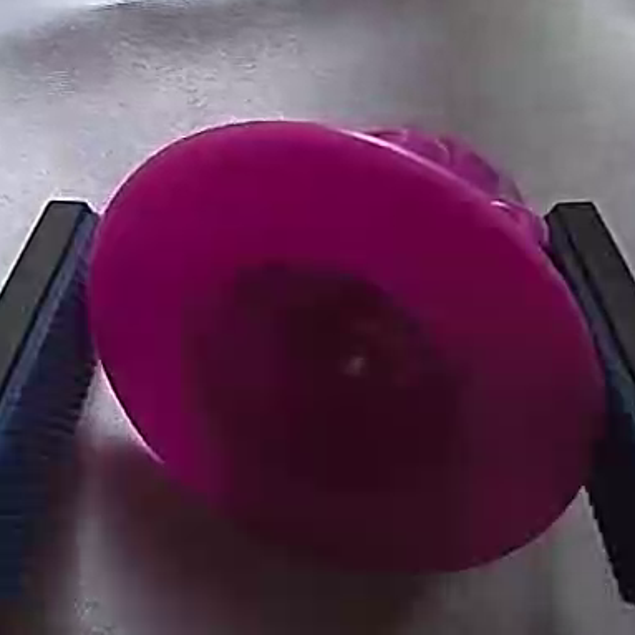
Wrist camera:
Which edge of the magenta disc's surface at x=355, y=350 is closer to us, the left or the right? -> The right edge.
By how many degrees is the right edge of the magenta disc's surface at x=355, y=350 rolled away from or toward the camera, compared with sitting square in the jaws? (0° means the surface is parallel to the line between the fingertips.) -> Toward the camera by 17 degrees.
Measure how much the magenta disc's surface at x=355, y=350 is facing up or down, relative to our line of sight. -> Down by 32 degrees.
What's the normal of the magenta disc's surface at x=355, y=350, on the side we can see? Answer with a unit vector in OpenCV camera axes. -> (-0.28, 0.48, -0.83)
